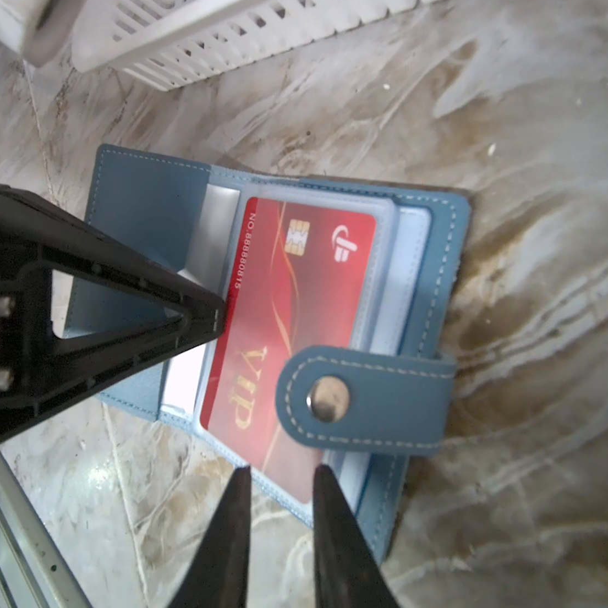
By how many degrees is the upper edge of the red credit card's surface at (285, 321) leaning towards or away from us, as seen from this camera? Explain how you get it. Normal (right, down, forward): (-0.53, -0.04, -0.85)
Result: 0 deg
